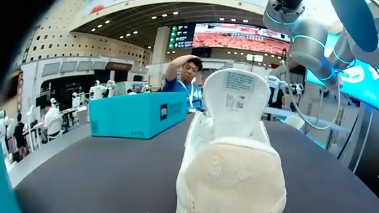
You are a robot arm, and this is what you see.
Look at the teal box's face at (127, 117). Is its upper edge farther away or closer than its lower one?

closer

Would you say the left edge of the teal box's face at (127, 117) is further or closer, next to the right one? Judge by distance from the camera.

further

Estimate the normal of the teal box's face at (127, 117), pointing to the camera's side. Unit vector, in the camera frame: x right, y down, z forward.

x=-0.28, y=0.11, z=-0.95

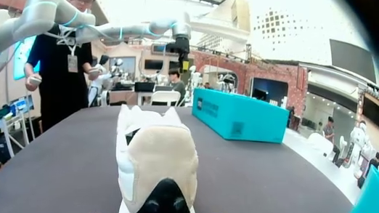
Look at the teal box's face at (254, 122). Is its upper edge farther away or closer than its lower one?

closer

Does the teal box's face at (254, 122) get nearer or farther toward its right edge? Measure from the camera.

farther

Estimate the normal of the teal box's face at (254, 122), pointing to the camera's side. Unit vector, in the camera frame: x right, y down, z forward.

x=0.29, y=0.16, z=-0.94

